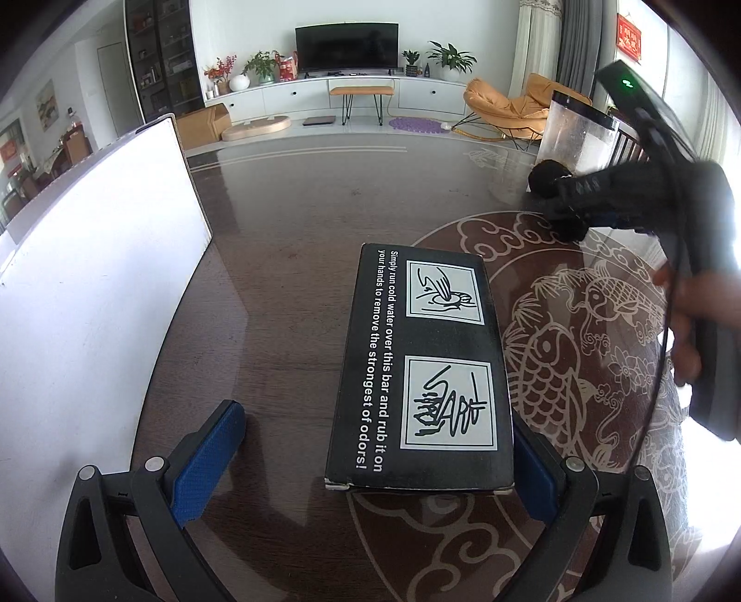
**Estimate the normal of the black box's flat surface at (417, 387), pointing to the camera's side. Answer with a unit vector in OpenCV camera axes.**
x=0.02, y=-0.66, z=-0.75

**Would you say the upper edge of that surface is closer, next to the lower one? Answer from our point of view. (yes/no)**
No

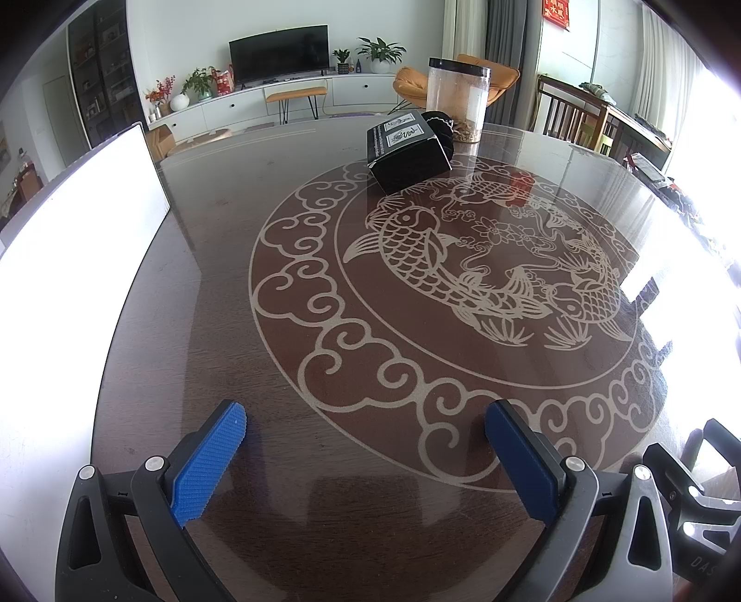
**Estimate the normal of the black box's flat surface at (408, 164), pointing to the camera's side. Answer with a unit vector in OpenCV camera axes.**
x=0.01, y=0.76, z=-0.65

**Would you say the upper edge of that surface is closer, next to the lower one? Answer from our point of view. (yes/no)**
Yes

